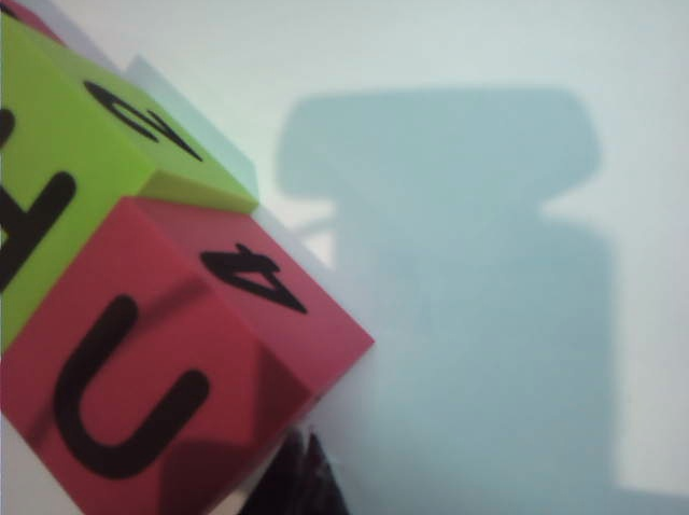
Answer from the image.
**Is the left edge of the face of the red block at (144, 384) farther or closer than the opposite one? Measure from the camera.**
Farther

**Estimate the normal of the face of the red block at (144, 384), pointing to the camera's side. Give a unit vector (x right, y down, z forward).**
x=-0.21, y=-0.04, z=-0.98

